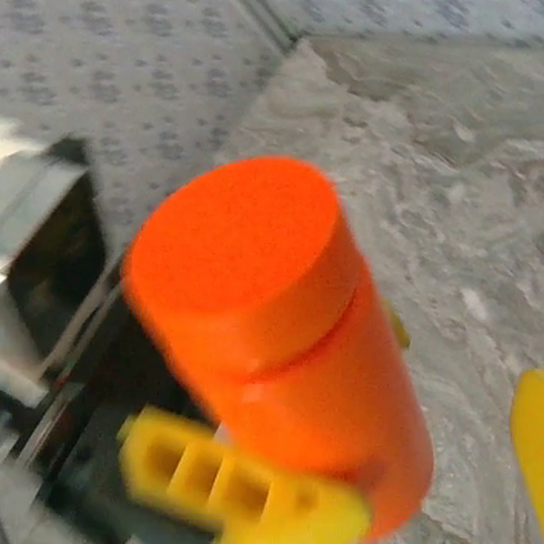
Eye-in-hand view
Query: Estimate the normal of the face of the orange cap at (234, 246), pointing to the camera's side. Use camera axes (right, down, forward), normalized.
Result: (-0.27, -0.62, -0.73)
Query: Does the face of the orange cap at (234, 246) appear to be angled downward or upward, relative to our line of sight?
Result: up
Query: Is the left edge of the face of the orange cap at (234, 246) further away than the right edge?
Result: yes
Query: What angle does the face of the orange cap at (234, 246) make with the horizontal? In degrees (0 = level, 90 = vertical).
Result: 20 deg
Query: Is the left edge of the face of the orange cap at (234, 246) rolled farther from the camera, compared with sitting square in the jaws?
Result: yes
